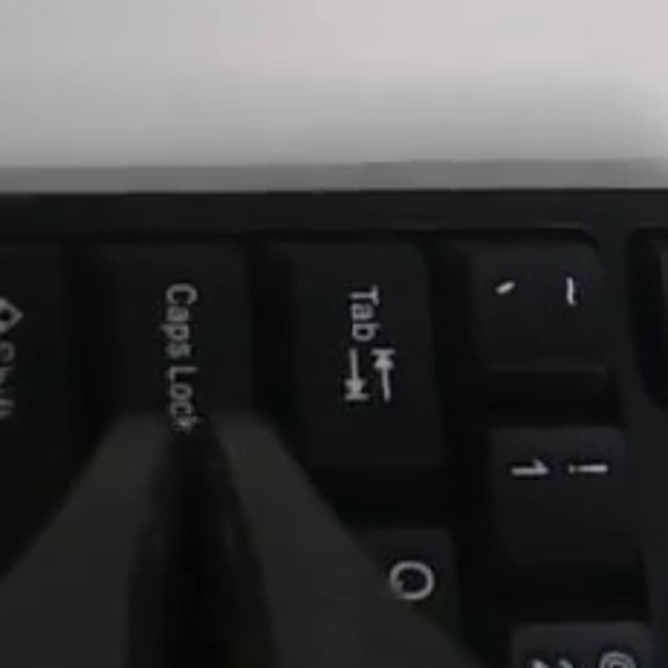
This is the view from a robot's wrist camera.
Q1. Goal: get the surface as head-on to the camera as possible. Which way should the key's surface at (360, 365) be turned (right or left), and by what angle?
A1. Turn it 13° left

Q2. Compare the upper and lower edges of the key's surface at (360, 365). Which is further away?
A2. Upper

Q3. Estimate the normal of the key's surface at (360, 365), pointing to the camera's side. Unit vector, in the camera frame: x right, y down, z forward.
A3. [0.20, -0.26, -0.95]

